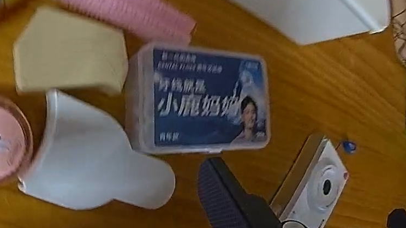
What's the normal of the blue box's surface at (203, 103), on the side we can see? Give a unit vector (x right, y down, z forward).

[0.54, -0.08, -0.84]

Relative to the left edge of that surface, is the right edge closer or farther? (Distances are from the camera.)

farther

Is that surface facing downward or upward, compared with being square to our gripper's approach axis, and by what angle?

26 degrees up

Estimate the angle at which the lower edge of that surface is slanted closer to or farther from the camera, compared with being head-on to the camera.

7 degrees closer

